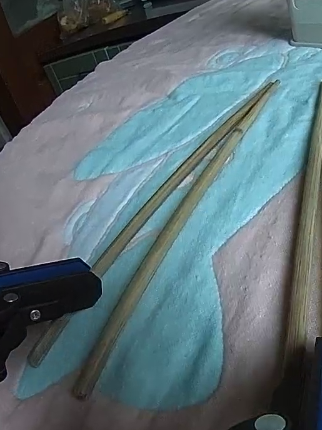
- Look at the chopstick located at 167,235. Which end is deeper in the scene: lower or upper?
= Upper
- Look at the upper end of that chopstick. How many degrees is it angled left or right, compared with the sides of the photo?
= Right by 32°
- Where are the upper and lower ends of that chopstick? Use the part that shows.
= 278,83 and 79,399
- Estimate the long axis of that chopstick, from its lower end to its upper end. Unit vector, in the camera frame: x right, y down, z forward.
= [0.51, -0.72, 0.47]
